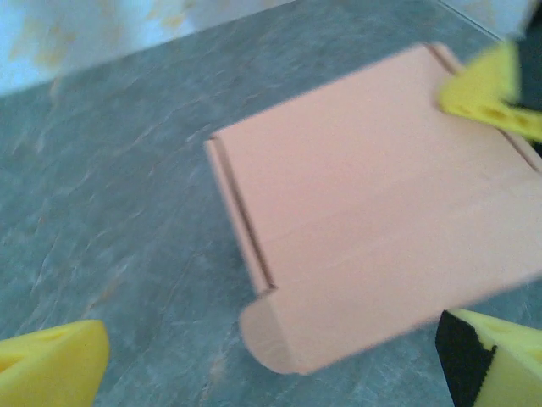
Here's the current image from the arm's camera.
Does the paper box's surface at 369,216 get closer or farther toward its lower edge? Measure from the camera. Closer.
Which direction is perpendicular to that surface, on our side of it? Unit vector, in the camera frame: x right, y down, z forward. (-0.16, -0.39, -0.91)
